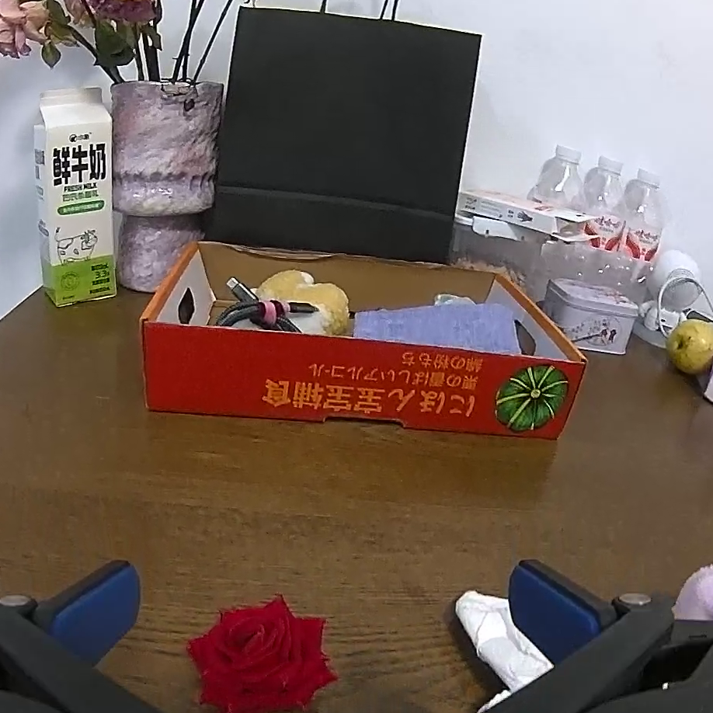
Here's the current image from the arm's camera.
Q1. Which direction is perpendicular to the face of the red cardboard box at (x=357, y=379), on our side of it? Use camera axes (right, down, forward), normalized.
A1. [0.08, 0.47, -0.88]

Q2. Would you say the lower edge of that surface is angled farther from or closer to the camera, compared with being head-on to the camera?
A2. Farther from the camera

